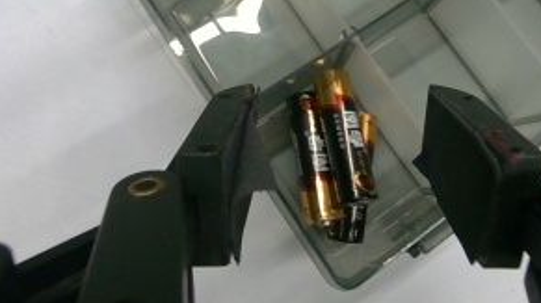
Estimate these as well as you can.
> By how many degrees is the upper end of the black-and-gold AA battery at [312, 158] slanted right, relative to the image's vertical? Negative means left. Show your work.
Ends: upper [298, 93]; lower [327, 225]
Result: -12
